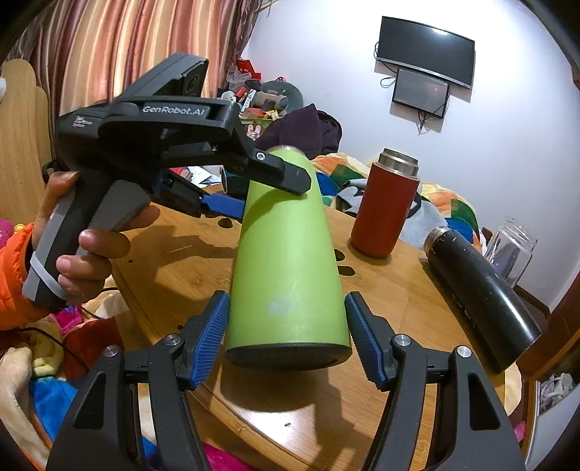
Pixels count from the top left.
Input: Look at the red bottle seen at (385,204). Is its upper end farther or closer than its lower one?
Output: Closer
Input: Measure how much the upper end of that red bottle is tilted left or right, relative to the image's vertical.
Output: Right by 19 deg
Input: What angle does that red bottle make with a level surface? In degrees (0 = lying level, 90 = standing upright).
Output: 89 deg
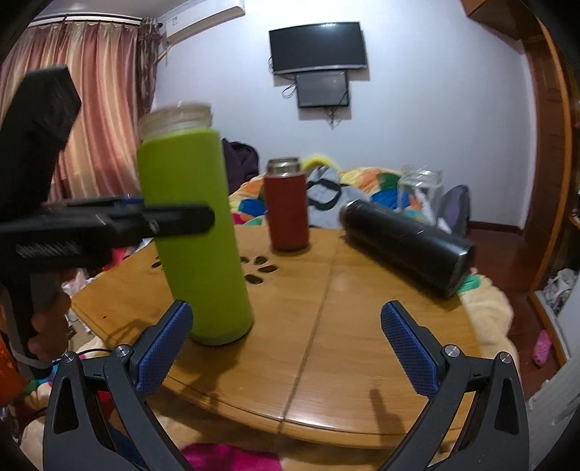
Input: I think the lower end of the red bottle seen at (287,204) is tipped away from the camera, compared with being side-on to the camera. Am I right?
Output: Yep
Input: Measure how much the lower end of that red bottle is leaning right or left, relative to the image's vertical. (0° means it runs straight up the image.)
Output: Right by 4 deg
